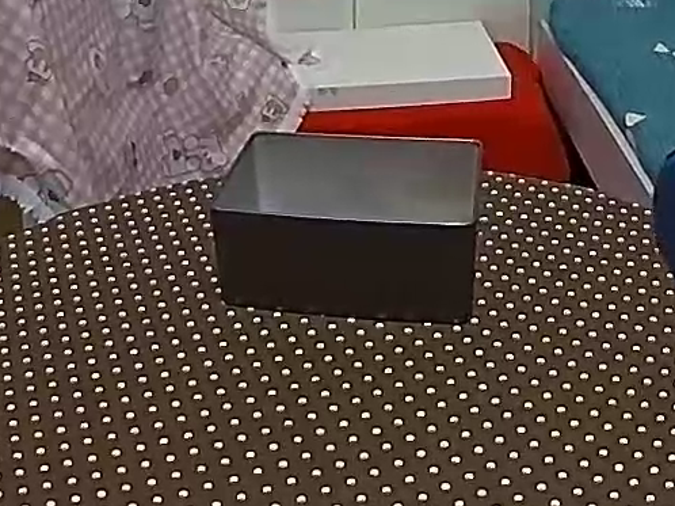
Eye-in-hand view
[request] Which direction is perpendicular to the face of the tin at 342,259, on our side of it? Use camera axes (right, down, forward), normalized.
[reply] [-0.18, 0.58, -0.79]
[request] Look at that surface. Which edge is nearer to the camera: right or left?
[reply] Right
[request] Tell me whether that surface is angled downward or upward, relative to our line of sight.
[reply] Down
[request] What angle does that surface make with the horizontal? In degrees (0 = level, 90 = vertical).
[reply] 89°
